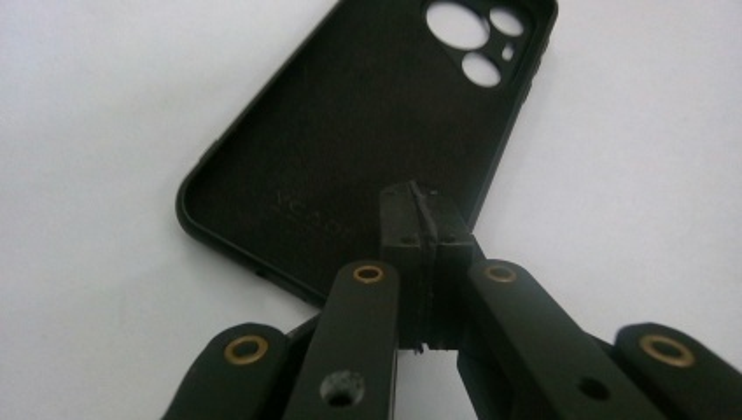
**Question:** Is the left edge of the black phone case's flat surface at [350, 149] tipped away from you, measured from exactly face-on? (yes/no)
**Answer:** No

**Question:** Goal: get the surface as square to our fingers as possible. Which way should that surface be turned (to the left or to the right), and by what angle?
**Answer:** Turn it left by 16 degrees

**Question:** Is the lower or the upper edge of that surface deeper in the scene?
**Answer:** Upper

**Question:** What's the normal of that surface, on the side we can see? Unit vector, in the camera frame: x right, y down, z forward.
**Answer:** (0.21, -0.39, -0.90)

